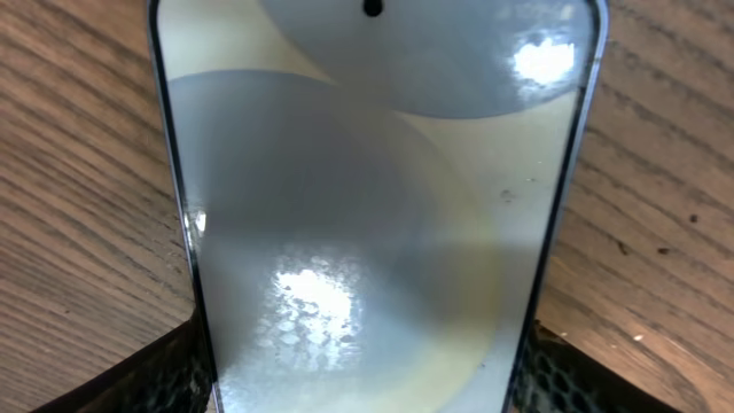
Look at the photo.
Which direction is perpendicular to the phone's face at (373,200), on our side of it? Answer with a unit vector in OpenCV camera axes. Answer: x=-0.03, y=0.36, z=-0.93
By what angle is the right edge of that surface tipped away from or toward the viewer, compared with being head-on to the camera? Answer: Toward by 1°
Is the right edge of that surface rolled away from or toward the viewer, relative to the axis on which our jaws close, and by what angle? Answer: Toward by 1°
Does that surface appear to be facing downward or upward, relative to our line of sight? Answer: Down
